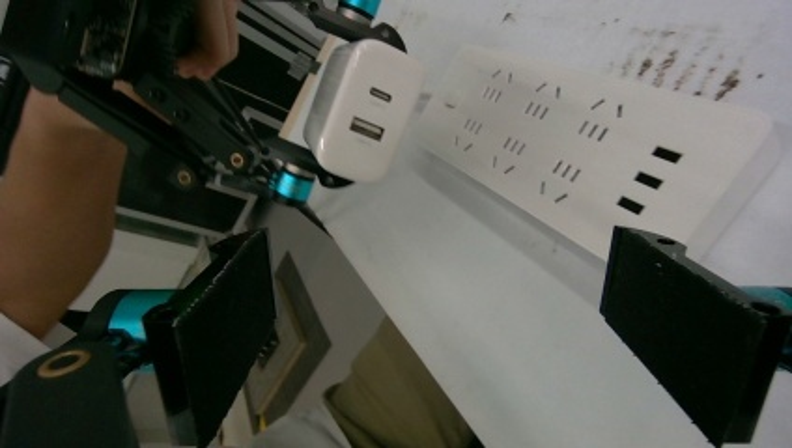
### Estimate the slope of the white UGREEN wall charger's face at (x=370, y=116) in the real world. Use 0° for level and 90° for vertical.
73 degrees

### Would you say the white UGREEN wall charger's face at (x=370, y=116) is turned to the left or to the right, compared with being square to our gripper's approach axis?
Right

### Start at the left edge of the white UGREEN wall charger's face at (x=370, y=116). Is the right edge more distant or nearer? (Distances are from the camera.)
More distant

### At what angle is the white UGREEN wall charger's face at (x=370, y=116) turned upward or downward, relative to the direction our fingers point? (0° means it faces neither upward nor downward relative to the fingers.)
Down by 5 degrees

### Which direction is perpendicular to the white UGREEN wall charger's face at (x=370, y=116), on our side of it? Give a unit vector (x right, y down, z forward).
x=0.25, y=0.38, z=-0.89

